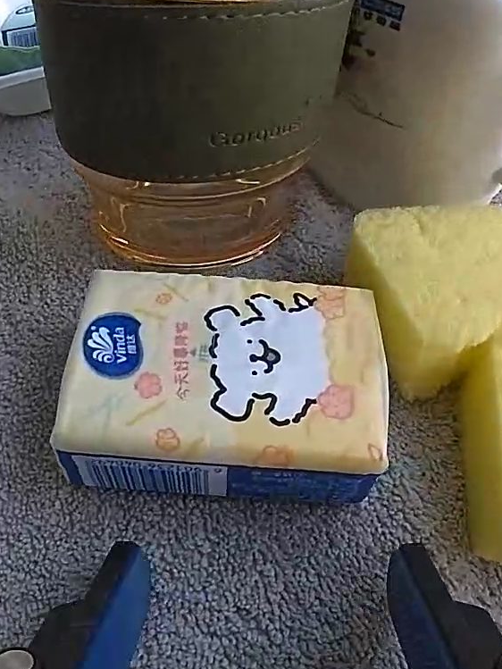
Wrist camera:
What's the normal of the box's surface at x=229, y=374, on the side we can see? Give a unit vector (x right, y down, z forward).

(0.08, -0.61, -0.79)

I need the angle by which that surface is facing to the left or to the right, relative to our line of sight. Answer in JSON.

{"direction": "right", "degrees": 3}

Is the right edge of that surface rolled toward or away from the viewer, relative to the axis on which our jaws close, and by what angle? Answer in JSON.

{"direction": "away", "degrees": 5}

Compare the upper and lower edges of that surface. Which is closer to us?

the lower edge

